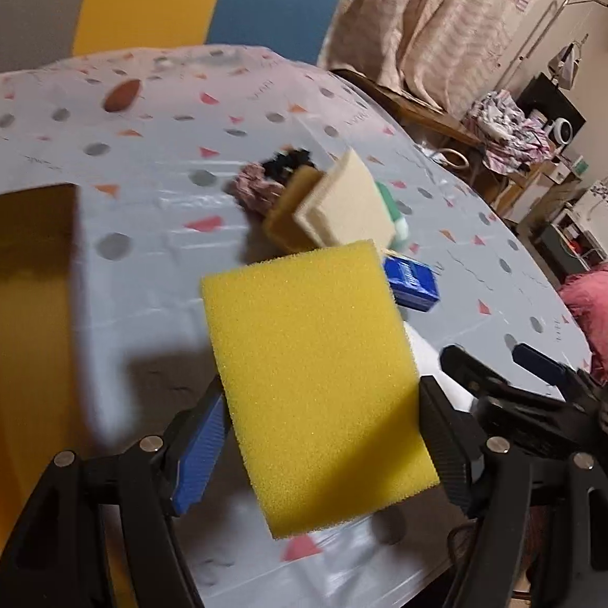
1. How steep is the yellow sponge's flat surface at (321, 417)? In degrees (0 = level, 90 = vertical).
29 deg
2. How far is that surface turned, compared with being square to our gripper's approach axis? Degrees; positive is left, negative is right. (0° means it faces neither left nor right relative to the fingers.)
-8
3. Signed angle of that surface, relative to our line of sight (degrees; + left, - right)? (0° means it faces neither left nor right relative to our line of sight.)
-7
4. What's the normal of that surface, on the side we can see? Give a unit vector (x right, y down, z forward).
(0.07, -0.23, -0.97)
